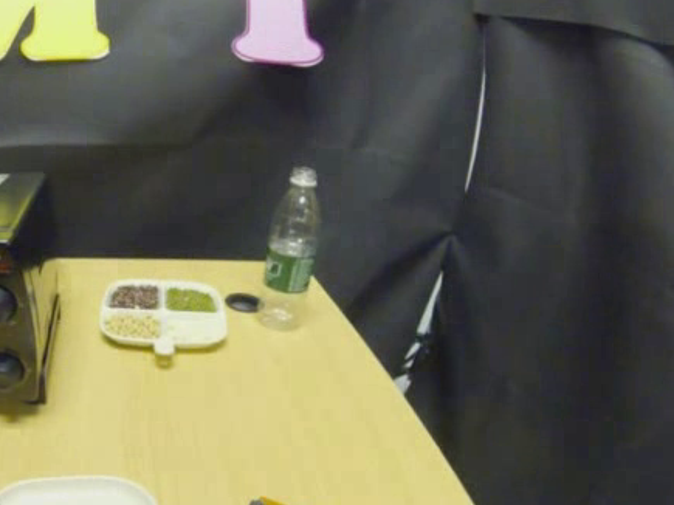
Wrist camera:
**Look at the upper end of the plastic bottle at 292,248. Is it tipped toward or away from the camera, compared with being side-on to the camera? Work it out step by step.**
Ends: upper 303,167; lower 278,329
Axis, lower to upper (right, down, forward): (0.17, -0.97, -0.19)
Result: Toward.

